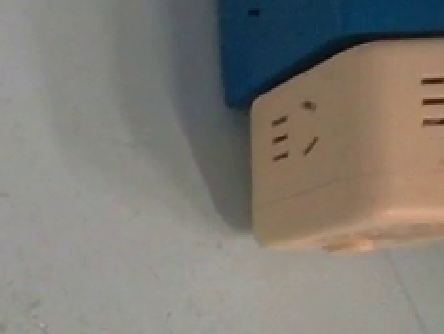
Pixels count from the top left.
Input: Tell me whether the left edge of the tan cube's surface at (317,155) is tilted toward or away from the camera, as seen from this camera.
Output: away
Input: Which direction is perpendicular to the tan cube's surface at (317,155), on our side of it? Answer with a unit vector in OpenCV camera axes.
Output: x=-0.80, y=-0.07, z=-0.60
